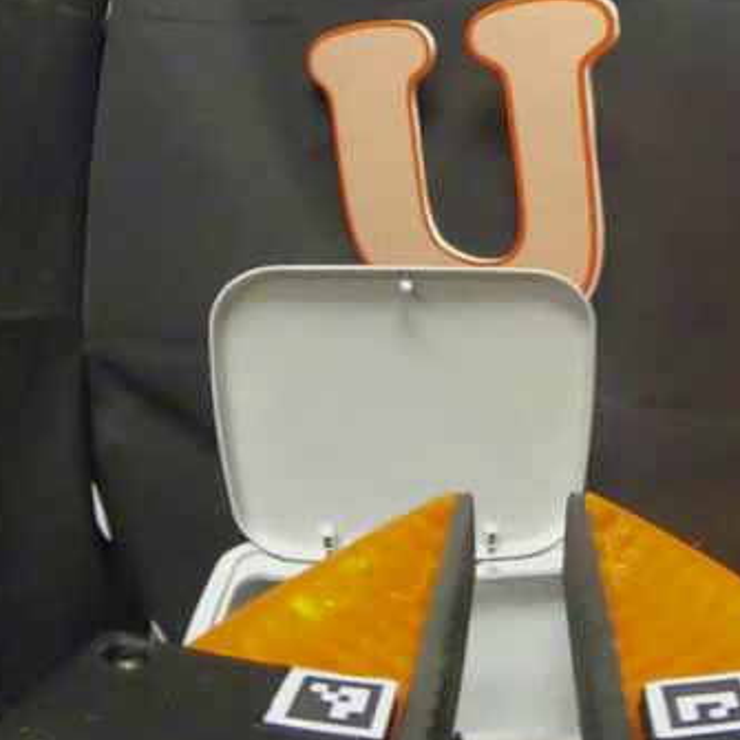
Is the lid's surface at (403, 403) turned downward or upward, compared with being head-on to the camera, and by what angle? 25° downward
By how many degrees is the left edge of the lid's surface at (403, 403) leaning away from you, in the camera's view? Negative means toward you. -3
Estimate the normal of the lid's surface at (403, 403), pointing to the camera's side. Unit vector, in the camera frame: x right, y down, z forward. [0.00, 0.38, -0.93]
